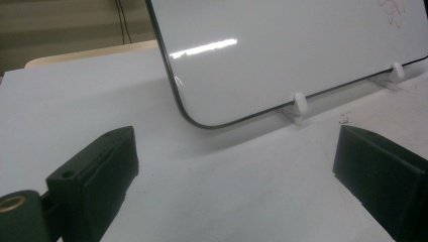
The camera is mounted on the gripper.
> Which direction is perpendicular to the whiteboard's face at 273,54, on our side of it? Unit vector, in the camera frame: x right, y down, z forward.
x=0.34, y=-0.03, z=-0.94
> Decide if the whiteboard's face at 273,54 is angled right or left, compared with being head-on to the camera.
right
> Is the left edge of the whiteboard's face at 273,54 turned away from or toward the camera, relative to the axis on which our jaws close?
toward
